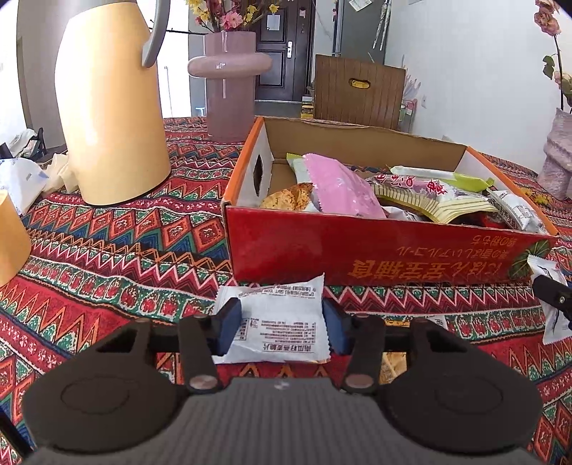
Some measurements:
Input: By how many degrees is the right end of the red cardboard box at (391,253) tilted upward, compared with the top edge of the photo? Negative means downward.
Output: -1
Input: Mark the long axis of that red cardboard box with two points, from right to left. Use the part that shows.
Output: (556,253) and (221,248)
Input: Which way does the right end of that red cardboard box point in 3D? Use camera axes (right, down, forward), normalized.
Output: x=1.00, y=0.03, z=-0.01
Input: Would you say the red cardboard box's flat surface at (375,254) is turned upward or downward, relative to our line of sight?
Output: Down.
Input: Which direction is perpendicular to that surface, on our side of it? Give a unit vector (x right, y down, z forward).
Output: x=-0.03, y=0.67, z=-0.74
